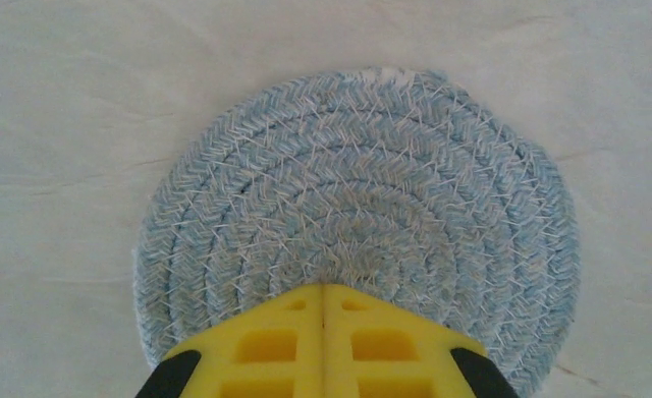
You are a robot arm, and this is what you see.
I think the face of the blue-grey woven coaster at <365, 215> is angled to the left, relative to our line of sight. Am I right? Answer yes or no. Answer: no
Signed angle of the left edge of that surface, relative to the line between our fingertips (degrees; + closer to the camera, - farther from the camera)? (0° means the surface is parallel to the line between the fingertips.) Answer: 5
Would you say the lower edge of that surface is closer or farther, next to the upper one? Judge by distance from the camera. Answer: farther
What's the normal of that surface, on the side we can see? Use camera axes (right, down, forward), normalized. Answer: x=0.10, y=0.20, z=-0.97
